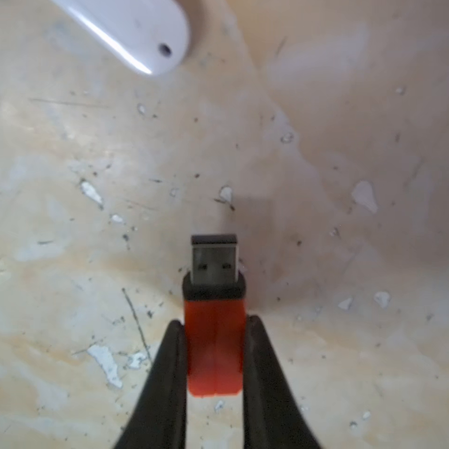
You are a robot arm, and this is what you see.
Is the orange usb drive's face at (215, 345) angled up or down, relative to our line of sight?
down
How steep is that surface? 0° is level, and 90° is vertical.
4°
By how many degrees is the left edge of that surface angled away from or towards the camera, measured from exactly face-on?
towards the camera by 4°
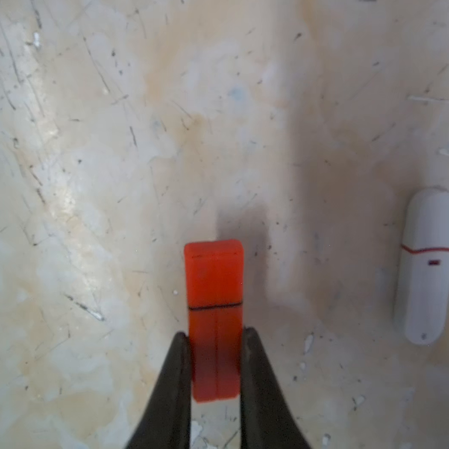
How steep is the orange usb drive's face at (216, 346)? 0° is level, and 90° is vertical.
5°
